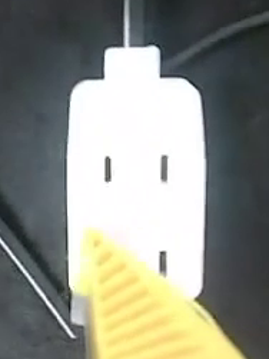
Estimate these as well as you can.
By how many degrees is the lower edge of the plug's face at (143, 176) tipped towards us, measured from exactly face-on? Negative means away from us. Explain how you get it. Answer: Normal (right, down, forward): x=0.06, y=0.11, z=-0.99
Result: -6
